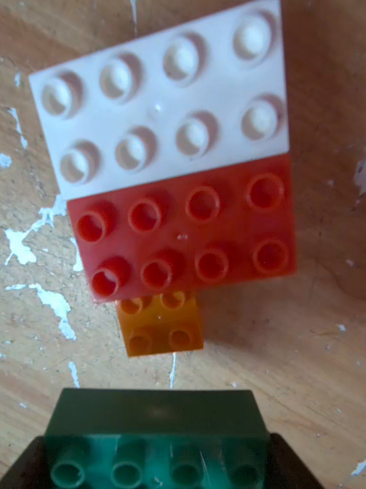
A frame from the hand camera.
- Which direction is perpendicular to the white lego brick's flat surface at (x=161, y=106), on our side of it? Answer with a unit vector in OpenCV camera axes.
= x=-0.04, y=0.24, z=-0.97
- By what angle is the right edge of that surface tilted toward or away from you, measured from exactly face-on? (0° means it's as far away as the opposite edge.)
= 6 deg toward
